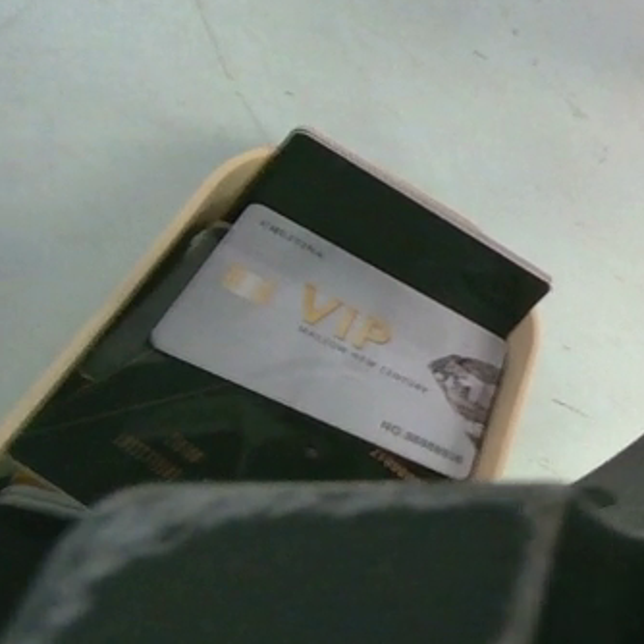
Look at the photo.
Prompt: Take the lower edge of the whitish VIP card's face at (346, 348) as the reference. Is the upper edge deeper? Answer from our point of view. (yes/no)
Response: yes

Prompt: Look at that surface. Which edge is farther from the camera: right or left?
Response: right

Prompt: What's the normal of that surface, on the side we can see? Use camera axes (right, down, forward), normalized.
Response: (0.40, -0.47, -0.79)

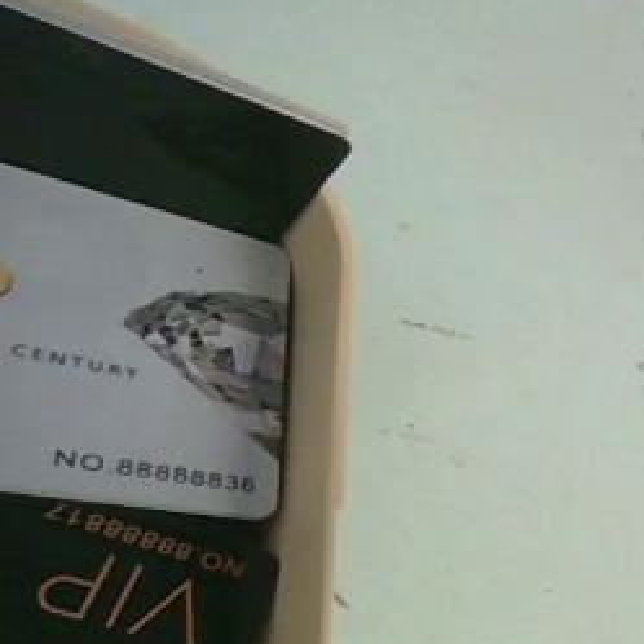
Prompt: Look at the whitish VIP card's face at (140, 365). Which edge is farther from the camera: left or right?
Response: right

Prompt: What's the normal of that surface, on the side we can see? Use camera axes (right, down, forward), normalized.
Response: (0.44, -0.48, -0.76)

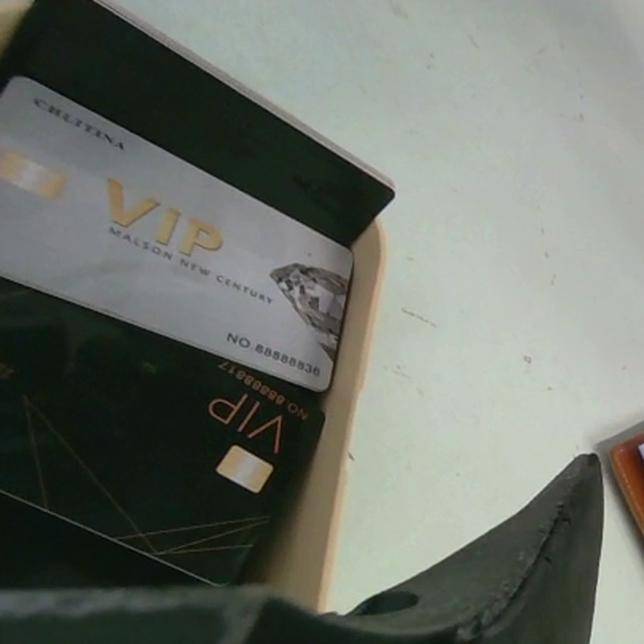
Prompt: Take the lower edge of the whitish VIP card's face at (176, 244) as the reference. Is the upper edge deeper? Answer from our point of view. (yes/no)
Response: yes

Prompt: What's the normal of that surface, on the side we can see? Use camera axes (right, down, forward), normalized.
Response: (0.49, -0.43, -0.75)

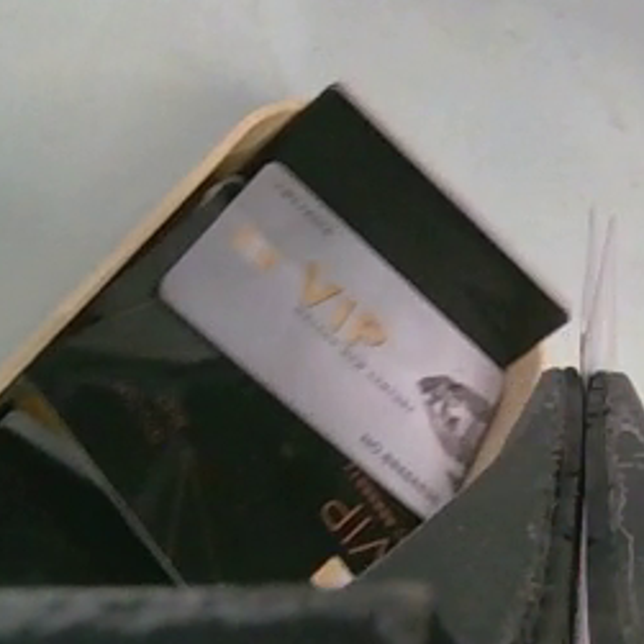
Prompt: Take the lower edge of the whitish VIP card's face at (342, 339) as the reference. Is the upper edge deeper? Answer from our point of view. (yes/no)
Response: yes

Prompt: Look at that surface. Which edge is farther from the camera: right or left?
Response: right

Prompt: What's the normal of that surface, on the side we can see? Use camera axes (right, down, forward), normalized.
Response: (0.54, -0.40, -0.74)

